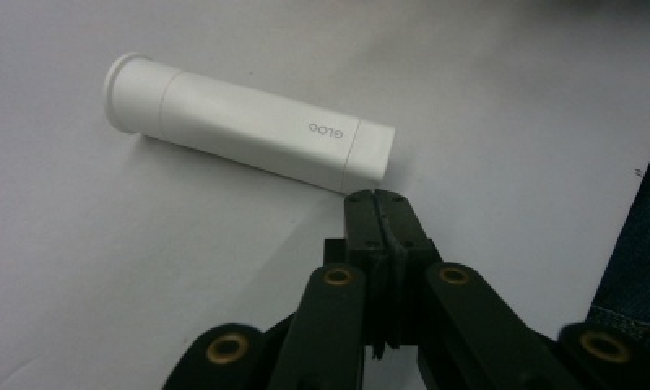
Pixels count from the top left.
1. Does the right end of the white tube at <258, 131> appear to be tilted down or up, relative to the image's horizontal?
Down
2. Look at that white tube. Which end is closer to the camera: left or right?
The right end
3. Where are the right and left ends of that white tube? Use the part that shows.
<385, 168> and <104, 87>
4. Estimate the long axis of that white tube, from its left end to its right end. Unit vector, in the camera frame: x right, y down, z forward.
(0.95, 0.28, -0.09)
